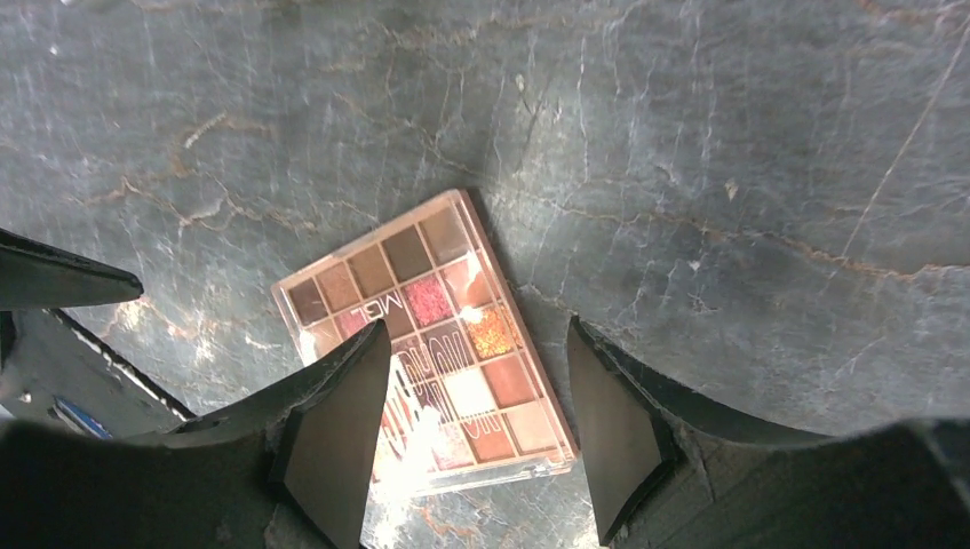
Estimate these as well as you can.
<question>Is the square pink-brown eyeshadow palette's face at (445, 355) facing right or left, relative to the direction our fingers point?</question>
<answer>Left</answer>
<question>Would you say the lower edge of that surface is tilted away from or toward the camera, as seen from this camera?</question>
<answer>Away</answer>
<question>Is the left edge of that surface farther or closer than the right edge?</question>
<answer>Farther</answer>
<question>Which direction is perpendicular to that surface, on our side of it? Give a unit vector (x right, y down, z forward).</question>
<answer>(-0.42, 0.25, -0.87)</answer>
